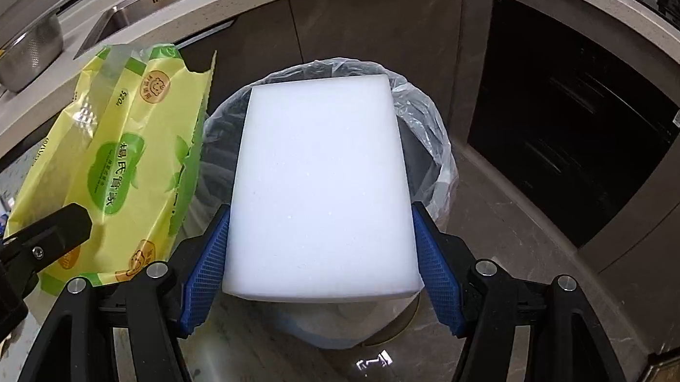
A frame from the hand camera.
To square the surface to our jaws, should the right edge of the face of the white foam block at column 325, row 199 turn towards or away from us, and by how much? turn it 7° away from us
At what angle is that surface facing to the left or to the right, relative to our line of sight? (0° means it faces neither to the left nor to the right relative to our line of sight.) 7° left
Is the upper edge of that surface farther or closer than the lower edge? farther
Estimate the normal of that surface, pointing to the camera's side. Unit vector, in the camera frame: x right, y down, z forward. x=-0.07, y=-0.41, z=-0.91
